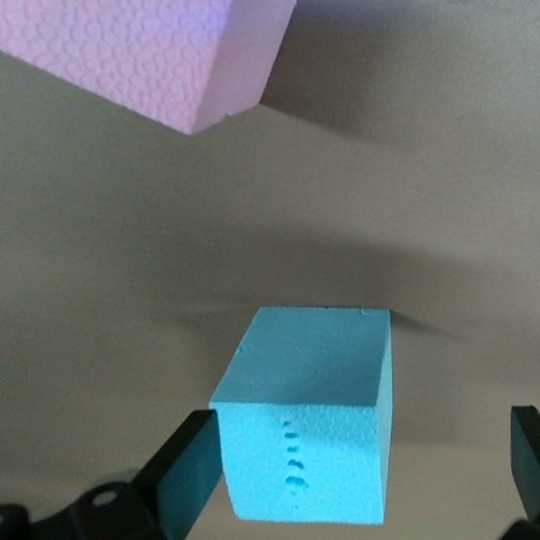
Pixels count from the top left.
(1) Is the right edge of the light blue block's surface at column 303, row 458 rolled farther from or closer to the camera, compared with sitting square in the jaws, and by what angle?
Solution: Closer to the camera by 3°
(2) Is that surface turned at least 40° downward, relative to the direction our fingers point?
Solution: Nope
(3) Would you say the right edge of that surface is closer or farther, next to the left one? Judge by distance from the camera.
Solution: Closer
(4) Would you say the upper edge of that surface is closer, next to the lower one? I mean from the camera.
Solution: Yep
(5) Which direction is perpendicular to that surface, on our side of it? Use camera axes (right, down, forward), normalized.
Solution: [-0.27, 0.44, -0.86]
